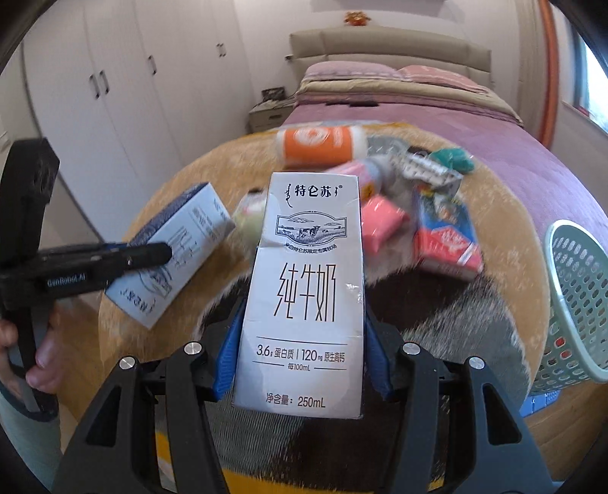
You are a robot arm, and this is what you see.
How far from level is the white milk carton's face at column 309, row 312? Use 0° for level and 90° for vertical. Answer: 13°.
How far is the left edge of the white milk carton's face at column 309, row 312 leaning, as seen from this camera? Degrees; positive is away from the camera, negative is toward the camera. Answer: 1
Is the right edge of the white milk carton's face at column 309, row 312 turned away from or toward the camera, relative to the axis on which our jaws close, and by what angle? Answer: Toward by 3°.
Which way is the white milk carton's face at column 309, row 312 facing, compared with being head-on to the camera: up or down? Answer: Up.
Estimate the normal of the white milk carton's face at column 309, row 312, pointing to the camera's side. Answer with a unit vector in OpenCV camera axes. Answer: [-0.04, -0.50, -0.87]
